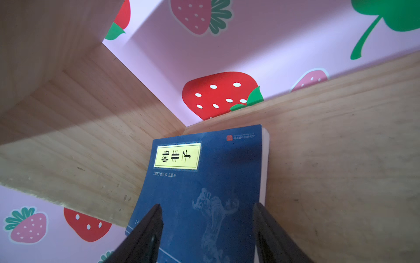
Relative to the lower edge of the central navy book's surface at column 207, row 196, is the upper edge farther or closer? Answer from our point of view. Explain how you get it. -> Normal (right, down, forward): x=-0.61, y=-0.42, z=-0.67
Result: farther
